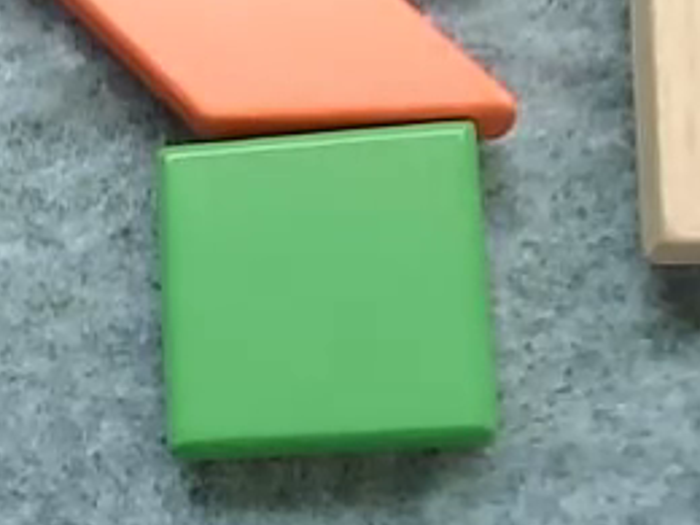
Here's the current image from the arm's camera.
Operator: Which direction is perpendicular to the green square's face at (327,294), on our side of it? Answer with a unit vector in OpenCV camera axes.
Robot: (-0.01, -0.28, -0.96)
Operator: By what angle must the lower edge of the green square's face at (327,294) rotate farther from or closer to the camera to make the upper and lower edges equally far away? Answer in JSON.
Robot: {"turn": "farther", "degrees": 15}
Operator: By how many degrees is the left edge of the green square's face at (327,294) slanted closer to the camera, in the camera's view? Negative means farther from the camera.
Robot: -2
